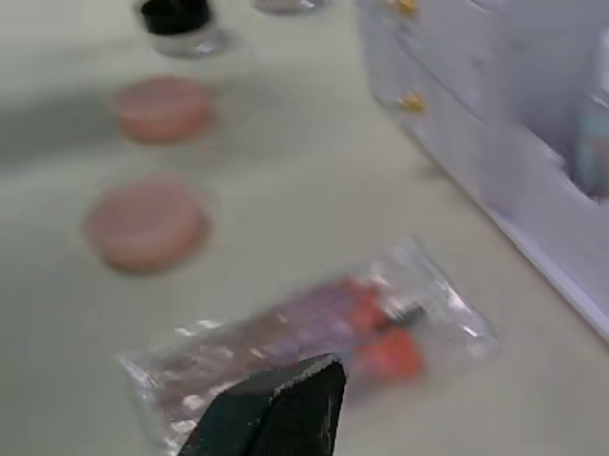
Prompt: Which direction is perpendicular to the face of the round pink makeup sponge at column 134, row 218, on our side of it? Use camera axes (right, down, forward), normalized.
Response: x=-0.15, y=-0.76, z=-0.63

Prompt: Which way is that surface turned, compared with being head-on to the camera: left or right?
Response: left

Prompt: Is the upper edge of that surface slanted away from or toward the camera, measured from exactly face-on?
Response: away

